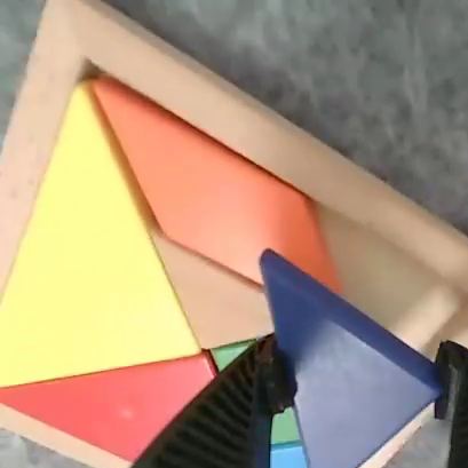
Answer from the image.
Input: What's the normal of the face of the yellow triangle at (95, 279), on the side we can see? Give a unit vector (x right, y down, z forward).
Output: (-0.31, 0.35, -0.88)
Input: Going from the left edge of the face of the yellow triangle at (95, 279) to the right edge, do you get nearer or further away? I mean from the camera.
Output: Nearer.
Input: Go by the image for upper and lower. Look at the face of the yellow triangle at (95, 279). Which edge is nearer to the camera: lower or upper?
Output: The upper edge.
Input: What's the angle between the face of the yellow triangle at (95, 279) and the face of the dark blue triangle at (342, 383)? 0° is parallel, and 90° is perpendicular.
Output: 11 degrees.
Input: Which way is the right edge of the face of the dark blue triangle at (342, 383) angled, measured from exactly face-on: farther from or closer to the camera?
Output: Closer to the camera.
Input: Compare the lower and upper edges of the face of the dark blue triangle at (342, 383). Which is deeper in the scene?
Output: The lower edge.
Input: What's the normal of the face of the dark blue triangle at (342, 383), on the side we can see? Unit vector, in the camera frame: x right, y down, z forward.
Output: (-0.48, 0.38, -0.79)
